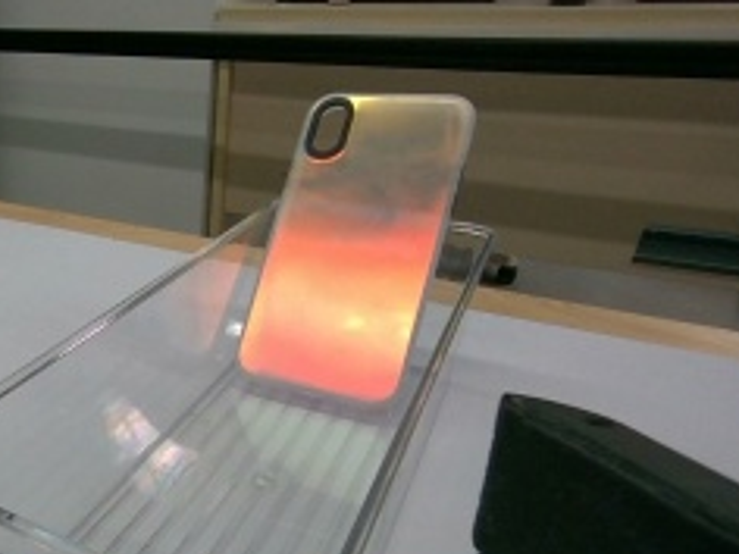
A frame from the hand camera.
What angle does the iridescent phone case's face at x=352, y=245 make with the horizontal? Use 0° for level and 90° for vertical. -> 51 deg
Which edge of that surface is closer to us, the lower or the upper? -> lower
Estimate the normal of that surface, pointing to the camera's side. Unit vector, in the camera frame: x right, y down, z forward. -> x=-0.04, y=-0.33, z=-0.94
